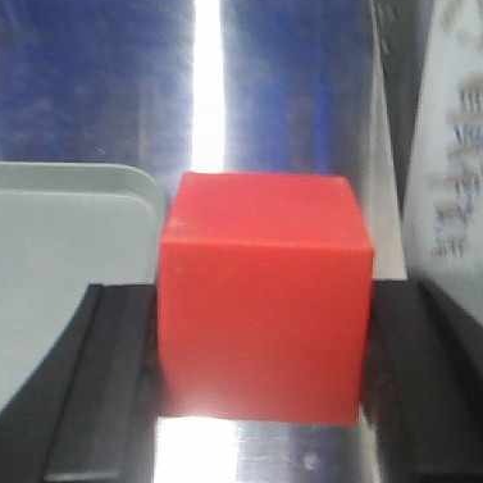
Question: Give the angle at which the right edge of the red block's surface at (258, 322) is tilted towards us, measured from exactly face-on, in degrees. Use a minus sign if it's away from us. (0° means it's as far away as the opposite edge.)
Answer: -2

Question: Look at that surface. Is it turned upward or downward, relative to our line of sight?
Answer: Down.

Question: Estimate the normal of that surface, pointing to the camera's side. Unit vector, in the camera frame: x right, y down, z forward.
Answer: x=0.00, y=0.49, z=-0.87

